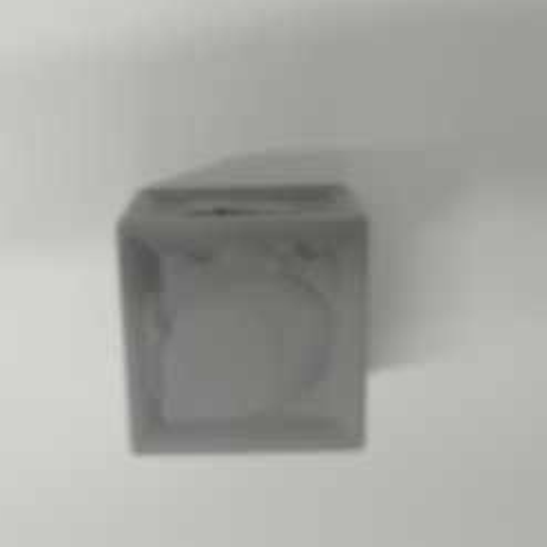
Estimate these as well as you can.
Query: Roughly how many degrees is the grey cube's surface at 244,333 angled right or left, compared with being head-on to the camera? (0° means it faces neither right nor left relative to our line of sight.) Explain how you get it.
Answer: Normal (right, down, forward): [0.05, 0.18, -0.98]
Result: right by 1 degree
